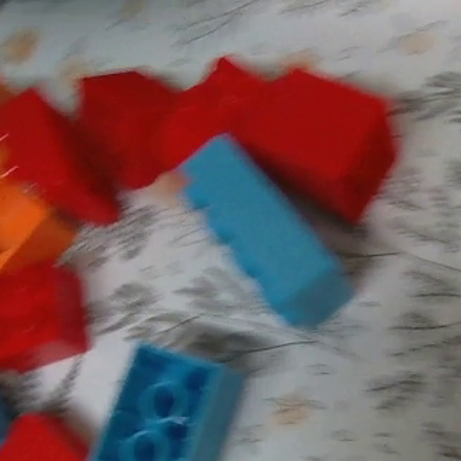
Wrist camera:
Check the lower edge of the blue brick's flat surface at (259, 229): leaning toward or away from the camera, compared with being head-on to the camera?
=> Toward
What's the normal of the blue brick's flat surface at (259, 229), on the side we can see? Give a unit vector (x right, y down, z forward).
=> [-0.40, -0.42, -0.82]
